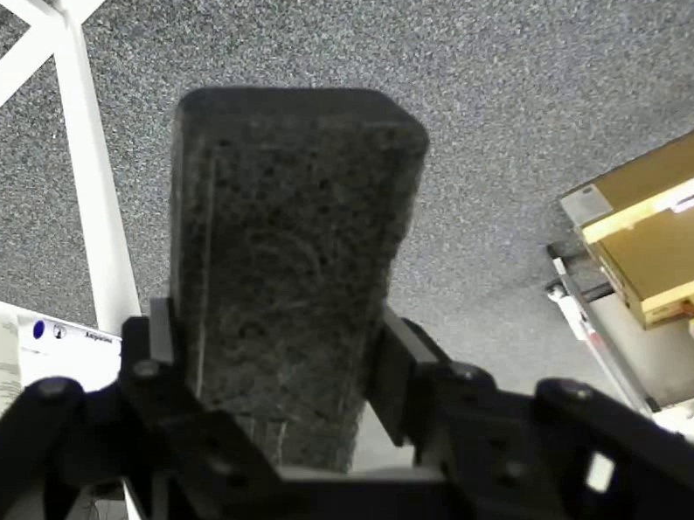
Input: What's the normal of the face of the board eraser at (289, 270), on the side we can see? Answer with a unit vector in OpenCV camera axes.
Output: (0.31, 0.39, -0.87)
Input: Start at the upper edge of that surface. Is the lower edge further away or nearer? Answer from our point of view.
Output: further away
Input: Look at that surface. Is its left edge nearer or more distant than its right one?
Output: nearer
